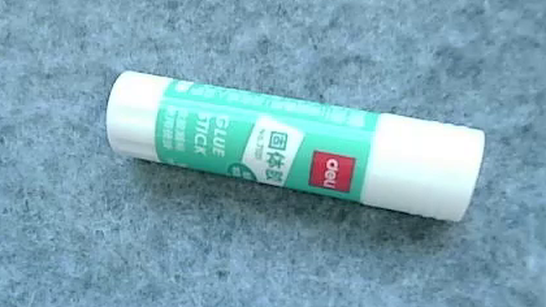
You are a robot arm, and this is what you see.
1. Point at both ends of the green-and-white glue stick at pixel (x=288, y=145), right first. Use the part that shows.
(x=475, y=184) and (x=107, y=106)
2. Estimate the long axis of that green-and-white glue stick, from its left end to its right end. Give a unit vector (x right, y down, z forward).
(0.96, 0.21, -0.18)
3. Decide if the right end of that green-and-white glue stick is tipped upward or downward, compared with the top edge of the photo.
Downward
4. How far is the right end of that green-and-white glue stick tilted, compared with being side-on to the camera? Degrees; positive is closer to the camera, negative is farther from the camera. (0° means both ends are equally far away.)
10
